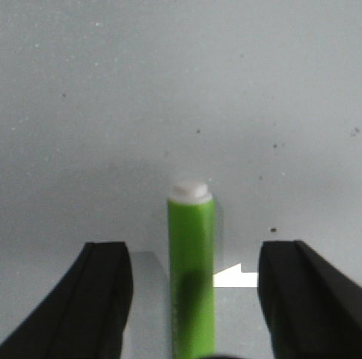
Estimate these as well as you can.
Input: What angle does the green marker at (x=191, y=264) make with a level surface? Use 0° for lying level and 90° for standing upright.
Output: 5°.
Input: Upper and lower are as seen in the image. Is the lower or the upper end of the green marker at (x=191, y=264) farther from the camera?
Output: The lower end.
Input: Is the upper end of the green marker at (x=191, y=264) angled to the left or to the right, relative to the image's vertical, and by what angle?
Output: 2° to the left.
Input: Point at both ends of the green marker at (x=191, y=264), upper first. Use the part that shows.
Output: (x=189, y=181) and (x=194, y=358)
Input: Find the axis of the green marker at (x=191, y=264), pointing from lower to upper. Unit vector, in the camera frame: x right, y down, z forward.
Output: [-0.03, -0.97, -0.26]
